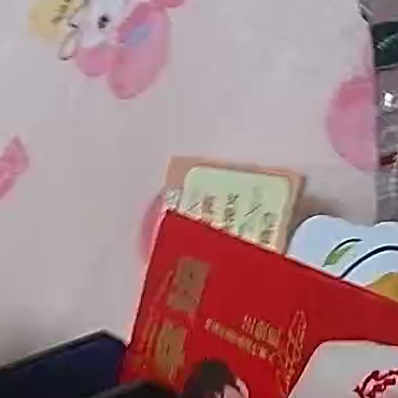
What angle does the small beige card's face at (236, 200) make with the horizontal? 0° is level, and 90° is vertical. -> 7°
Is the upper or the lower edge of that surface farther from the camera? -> upper
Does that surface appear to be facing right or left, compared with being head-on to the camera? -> left
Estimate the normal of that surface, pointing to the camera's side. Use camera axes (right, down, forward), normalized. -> [-0.65, -0.40, -0.65]
